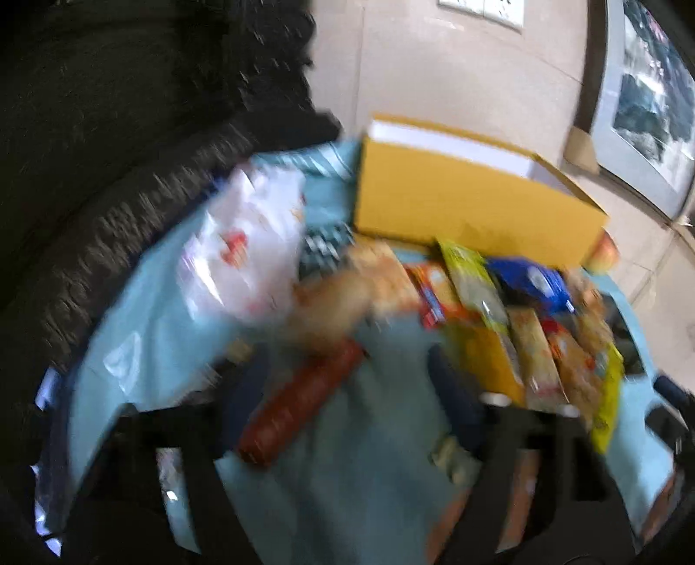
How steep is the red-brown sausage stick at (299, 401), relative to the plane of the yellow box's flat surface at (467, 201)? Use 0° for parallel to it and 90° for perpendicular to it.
63°

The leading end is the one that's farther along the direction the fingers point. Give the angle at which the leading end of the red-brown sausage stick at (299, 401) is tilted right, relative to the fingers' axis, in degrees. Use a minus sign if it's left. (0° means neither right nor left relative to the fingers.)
41

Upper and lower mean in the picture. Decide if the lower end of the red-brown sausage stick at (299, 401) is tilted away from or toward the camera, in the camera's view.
toward

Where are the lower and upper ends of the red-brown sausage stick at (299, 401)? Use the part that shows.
(243, 459) and (354, 339)

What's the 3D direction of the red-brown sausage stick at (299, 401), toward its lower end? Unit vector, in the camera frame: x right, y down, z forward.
x=-0.59, y=0.57, z=-0.57

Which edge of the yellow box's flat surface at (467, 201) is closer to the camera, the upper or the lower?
upper

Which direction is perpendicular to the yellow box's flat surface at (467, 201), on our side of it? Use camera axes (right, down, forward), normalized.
x=-0.15, y=0.70, z=-0.70

